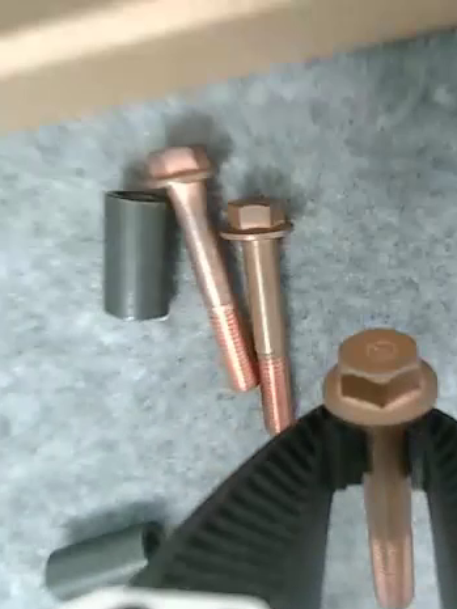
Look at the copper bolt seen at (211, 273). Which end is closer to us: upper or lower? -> upper
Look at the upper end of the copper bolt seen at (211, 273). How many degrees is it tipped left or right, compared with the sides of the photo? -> 17° left
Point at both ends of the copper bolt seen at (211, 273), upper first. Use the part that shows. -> (173, 147) and (247, 390)
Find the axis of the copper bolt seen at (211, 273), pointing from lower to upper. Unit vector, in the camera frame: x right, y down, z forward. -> (-0.26, -0.91, -0.31)
